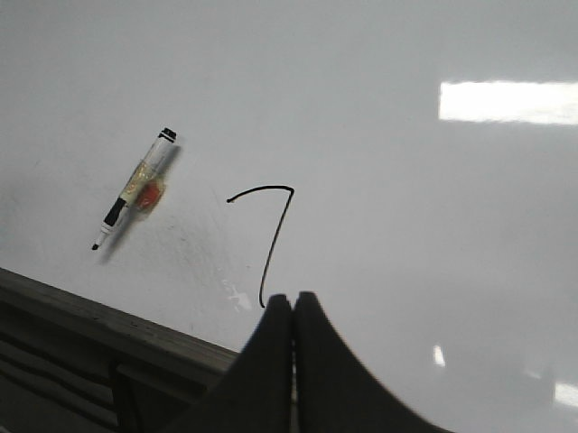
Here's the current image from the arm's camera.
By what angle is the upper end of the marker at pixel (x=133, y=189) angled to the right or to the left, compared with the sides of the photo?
to the right by 35°
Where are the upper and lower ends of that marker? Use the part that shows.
(x=173, y=132) and (x=92, y=249)
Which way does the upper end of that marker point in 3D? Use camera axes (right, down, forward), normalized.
x=0.56, y=-0.83, z=0.01
